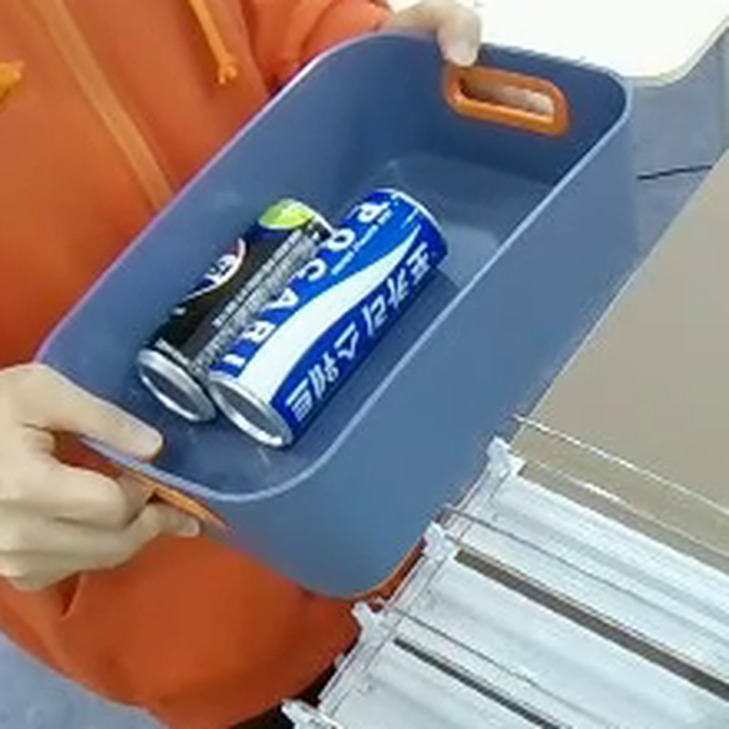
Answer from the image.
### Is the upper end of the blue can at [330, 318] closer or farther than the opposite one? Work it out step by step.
Ends: upper [424, 210]; lower [239, 428]
Axis, lower to upper (right, down, forward): x=0.58, y=-0.72, z=0.40
Result: farther

